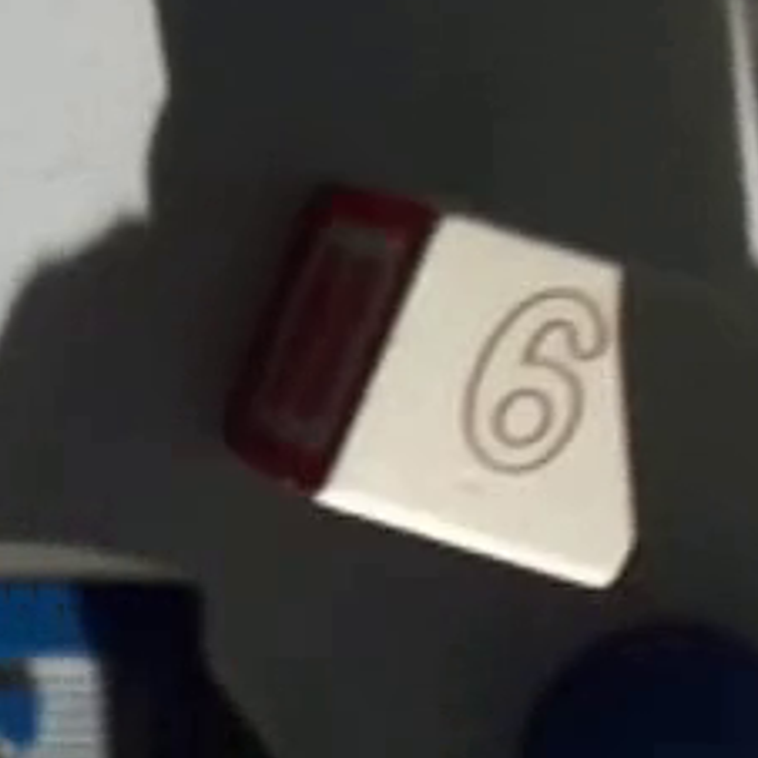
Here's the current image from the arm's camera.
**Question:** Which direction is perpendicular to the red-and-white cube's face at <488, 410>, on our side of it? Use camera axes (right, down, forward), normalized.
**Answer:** x=0.37, y=0.18, z=-0.91

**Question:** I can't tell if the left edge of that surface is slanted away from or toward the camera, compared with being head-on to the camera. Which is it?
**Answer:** toward

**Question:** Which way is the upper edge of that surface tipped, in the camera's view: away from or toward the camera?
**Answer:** toward

